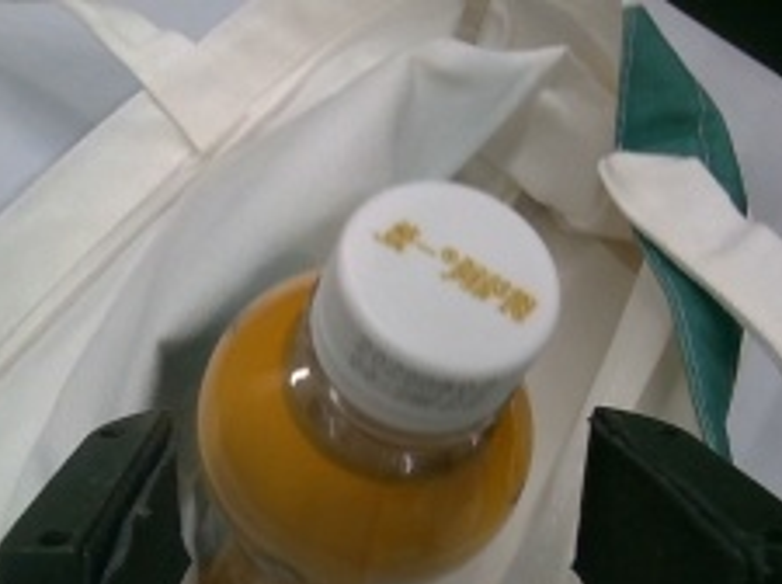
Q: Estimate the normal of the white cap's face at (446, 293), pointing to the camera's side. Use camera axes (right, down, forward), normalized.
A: (0.22, -0.51, -0.83)
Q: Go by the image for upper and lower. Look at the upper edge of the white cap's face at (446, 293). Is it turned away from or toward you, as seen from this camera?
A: away
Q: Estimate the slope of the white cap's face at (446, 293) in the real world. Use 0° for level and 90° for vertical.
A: 3°
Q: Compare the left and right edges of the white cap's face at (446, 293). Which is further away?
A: right
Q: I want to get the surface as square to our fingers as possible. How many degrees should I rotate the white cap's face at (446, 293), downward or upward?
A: turn it down by 39°
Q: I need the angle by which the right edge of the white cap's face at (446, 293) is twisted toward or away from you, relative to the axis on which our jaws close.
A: away by 7°
